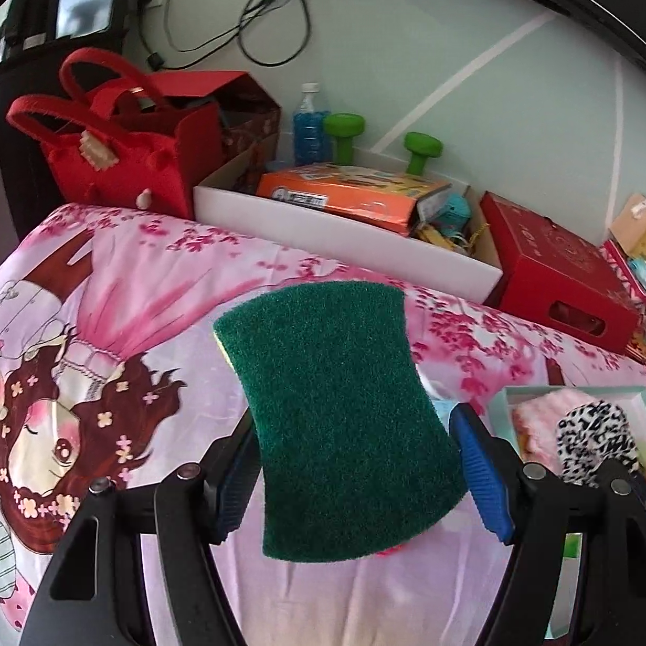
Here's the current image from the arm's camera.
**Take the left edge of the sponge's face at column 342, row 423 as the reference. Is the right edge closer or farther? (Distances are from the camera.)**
Farther.

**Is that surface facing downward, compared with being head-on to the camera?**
No.

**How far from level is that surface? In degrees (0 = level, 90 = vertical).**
12°.

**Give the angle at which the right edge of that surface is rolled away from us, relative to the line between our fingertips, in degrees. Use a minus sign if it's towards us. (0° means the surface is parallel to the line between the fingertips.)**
11

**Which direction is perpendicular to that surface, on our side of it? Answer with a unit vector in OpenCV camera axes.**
x=0.11, y=-0.49, z=-0.86

